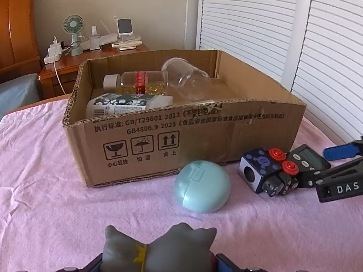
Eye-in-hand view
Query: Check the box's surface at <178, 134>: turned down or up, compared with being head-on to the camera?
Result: down
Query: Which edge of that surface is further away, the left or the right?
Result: the right edge
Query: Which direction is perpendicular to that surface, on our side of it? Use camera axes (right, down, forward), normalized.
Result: (0.30, 0.55, -0.78)
